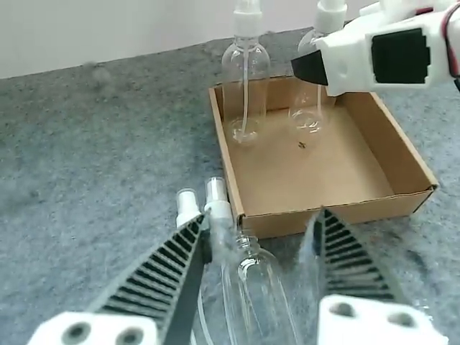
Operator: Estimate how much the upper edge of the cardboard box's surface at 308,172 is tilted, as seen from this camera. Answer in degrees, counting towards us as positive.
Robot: -39
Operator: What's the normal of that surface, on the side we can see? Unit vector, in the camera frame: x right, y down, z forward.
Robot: [-0.01, -0.62, -0.79]
